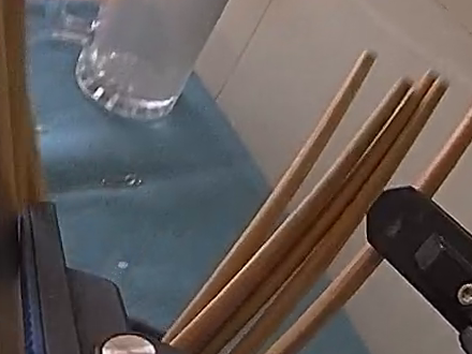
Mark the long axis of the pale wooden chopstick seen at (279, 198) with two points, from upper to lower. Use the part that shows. (372, 51) and (173, 337)
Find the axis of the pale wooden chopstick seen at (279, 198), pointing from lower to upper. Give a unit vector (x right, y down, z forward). [0.58, -0.82, -0.01]
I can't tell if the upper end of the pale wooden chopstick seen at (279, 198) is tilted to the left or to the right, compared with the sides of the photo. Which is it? right
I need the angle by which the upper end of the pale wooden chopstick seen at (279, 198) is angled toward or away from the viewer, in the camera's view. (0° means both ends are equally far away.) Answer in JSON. {"direction": "none", "degrees": 0}
